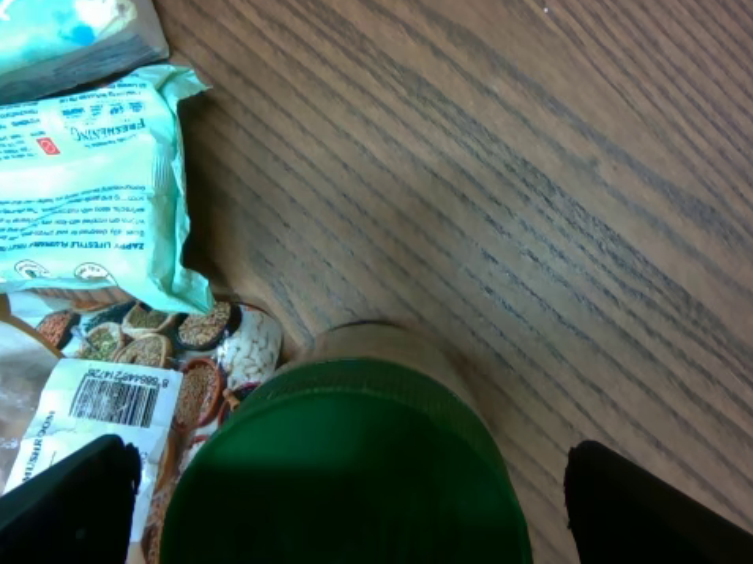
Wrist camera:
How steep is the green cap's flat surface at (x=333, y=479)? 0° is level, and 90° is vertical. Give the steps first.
Normal (right, down, forward): x=-0.01, y=0.07, z=-1.00
Up: x=-0.06, y=0.03, z=-1.00
Result: 4 degrees.
